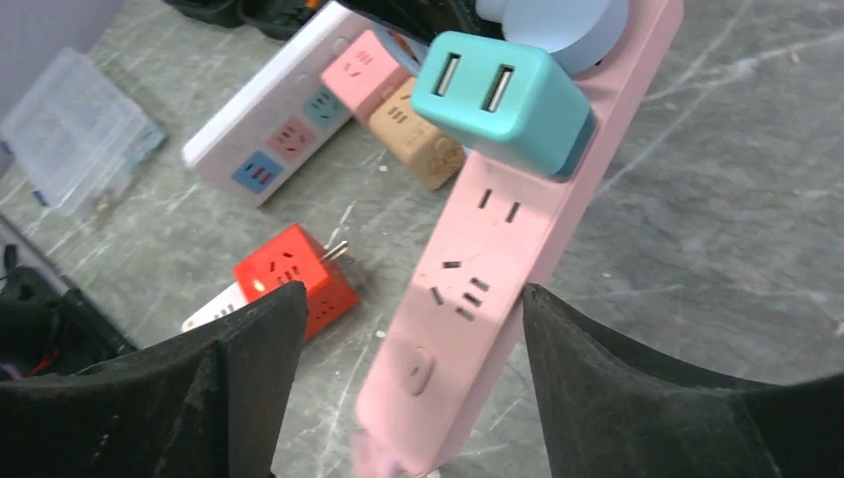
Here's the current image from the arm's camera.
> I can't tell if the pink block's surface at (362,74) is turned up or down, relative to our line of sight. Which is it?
up
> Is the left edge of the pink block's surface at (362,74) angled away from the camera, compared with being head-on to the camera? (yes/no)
yes
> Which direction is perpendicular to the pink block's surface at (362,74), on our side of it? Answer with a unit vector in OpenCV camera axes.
[-0.38, -0.29, -0.88]
